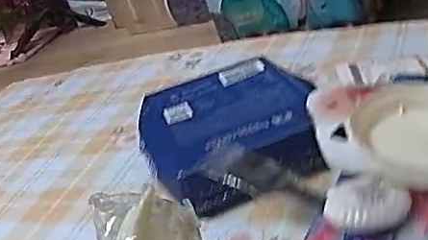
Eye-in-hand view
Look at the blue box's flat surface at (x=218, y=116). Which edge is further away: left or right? the left edge
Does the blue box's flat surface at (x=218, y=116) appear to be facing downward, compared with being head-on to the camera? no
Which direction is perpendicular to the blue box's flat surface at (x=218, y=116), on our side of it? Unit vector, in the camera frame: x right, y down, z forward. (-0.30, -0.86, -0.41)
